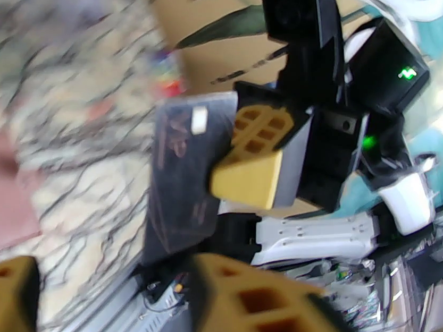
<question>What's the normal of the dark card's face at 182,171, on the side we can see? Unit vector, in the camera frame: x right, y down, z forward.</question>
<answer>[0.71, 0.38, -0.59]</answer>
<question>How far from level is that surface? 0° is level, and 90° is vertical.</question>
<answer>40 degrees.</answer>
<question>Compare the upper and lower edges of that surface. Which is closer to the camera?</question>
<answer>Upper.</answer>
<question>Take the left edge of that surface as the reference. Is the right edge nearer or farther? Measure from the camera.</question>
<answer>Farther.</answer>
